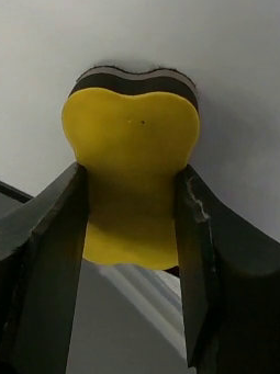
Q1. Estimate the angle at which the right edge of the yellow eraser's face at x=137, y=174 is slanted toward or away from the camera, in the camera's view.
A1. toward by 2 degrees

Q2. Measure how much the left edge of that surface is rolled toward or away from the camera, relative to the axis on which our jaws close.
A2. 0 degrees

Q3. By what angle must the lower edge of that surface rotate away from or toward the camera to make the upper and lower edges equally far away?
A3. turn it toward the camera by 36 degrees

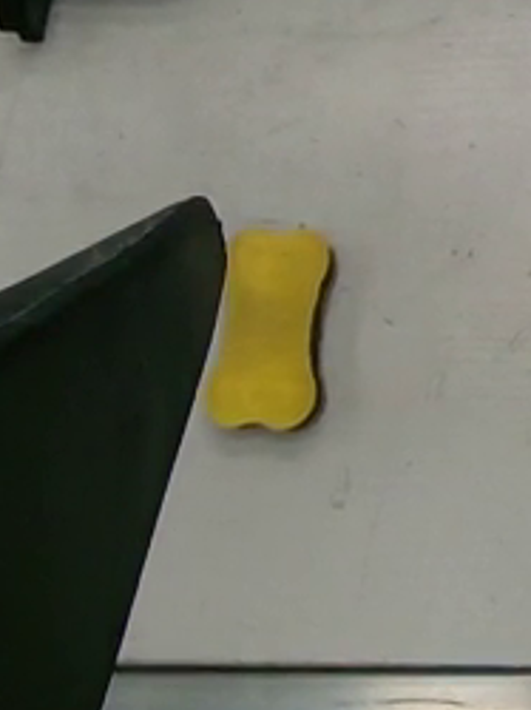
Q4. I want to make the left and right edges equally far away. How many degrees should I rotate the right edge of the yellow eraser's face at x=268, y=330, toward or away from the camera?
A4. turn it away from the camera by 17 degrees

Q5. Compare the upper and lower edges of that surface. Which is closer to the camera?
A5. lower

